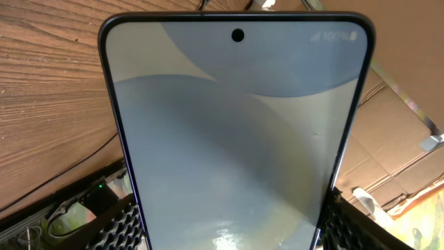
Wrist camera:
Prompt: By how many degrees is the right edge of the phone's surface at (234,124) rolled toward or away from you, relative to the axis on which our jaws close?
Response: Toward by 1°.

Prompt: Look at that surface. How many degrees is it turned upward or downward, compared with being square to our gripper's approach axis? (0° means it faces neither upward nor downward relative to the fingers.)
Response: Up by 1°.

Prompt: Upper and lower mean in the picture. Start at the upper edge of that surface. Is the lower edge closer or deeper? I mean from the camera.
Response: Deeper.

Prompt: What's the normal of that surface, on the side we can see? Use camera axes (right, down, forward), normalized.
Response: [-0.02, 0.43, -0.90]

